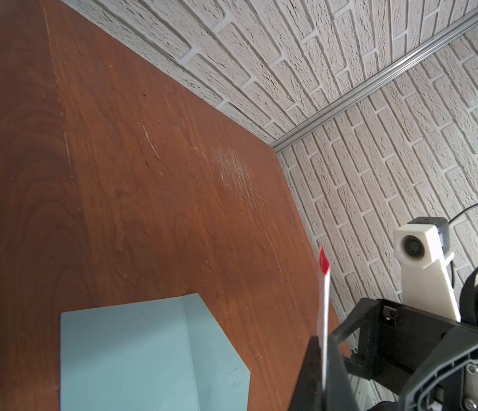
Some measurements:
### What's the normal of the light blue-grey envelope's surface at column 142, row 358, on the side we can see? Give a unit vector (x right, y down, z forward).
[0.73, -0.45, -0.52]

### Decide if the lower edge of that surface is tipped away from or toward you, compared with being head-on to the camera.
Toward

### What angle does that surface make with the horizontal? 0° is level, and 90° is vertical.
0°

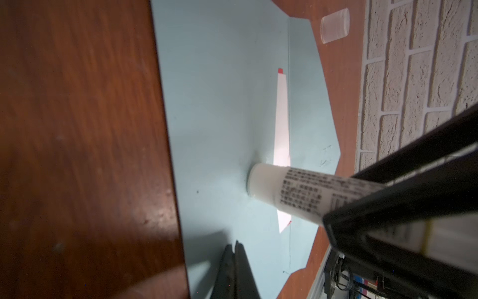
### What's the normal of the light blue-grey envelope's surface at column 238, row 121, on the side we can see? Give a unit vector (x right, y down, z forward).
[0.76, 0.07, -0.64]

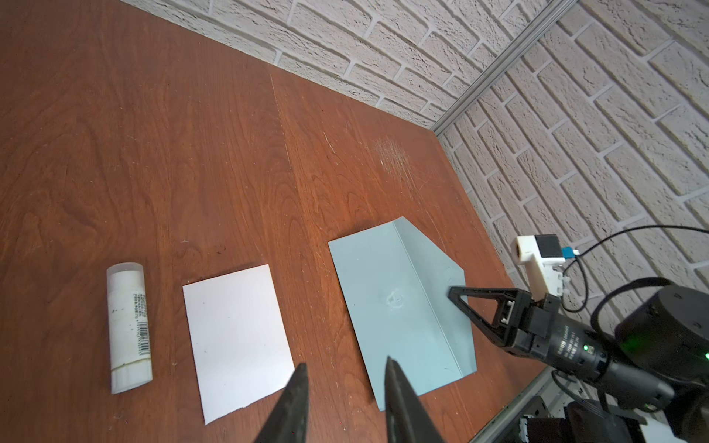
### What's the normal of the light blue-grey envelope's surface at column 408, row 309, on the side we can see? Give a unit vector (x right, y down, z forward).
[-0.11, -0.39, -0.91]

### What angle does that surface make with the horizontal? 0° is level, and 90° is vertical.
42°

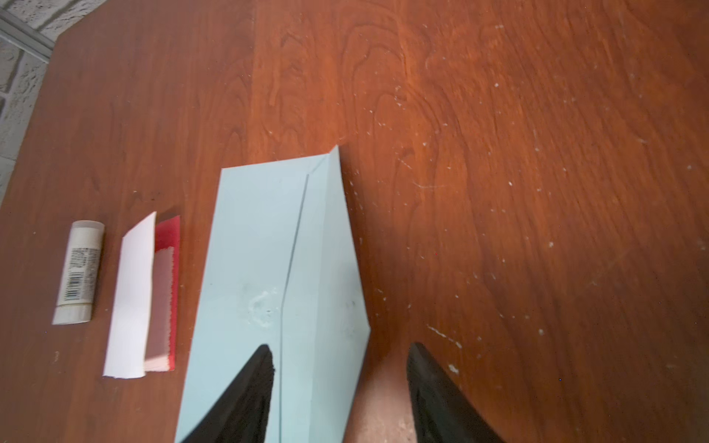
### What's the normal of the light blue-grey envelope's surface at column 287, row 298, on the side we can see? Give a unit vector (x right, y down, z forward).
[-0.31, -0.23, -0.92]

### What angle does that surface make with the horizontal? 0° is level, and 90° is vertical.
0°

